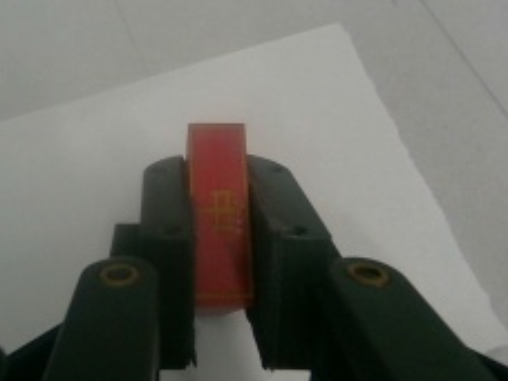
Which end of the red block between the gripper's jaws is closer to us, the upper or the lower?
lower
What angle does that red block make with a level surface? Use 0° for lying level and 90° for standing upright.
2°
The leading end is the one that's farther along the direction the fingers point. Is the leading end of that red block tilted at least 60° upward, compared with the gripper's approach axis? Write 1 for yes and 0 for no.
0
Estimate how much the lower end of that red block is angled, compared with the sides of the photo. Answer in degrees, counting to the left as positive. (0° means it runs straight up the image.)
-4
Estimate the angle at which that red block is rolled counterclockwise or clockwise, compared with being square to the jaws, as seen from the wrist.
3° CCW
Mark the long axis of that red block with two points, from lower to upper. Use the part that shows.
[228, 312] and [213, 122]
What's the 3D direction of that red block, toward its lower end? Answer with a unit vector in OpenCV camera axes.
[0.10, 0.93, -0.34]
